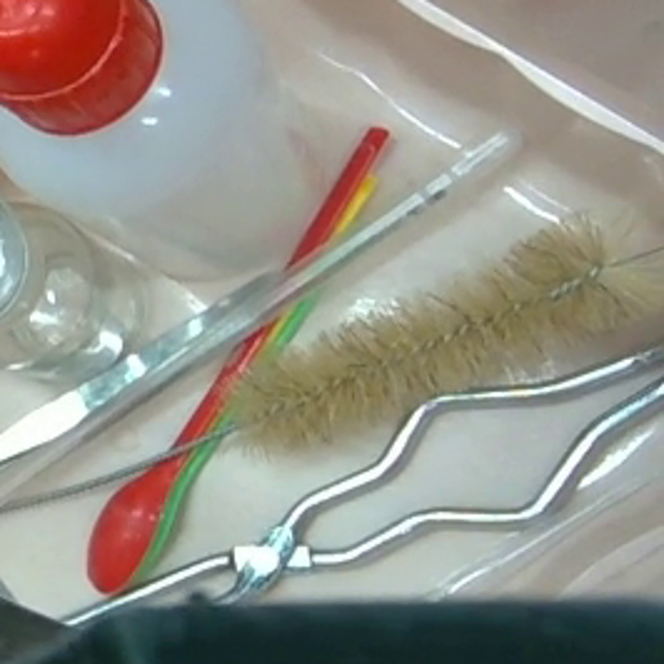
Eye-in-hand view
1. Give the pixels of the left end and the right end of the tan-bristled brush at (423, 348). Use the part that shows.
(228, 433) and (663, 246)
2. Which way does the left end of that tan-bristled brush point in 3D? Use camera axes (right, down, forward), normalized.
(-0.87, 0.48, 0.07)
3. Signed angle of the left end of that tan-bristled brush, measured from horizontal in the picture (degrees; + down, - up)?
23
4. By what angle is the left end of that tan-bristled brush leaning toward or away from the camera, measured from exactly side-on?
1° away from the camera.
